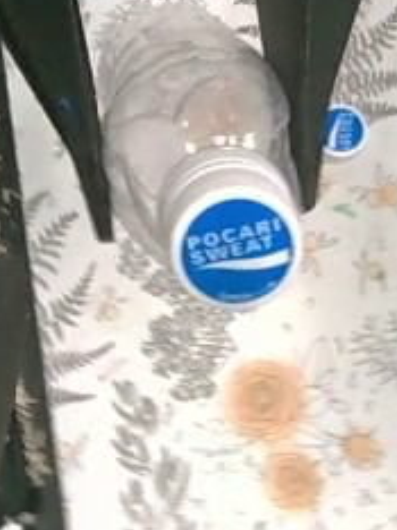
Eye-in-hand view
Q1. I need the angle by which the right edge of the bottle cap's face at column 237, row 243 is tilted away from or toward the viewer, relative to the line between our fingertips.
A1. Away by 5 degrees.

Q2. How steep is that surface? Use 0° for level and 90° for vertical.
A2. 30 degrees.

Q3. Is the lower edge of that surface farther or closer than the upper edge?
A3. Farther.

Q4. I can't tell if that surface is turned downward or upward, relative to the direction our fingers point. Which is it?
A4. Up.

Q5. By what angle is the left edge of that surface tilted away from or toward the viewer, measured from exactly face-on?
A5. Toward by 6 degrees.

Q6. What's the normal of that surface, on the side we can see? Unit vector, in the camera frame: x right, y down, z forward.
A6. (0.06, 0.39, -0.92)

